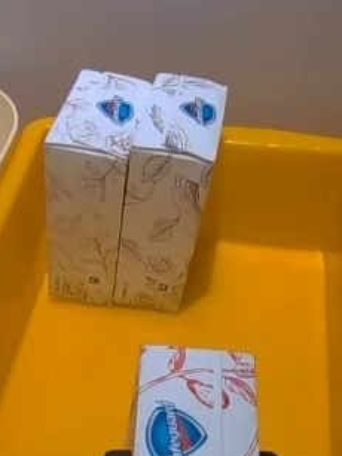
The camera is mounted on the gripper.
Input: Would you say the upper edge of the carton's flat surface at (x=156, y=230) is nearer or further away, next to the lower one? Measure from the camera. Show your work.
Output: Normal (right, down, forward): [-0.12, 0.65, -0.75]
Result: nearer
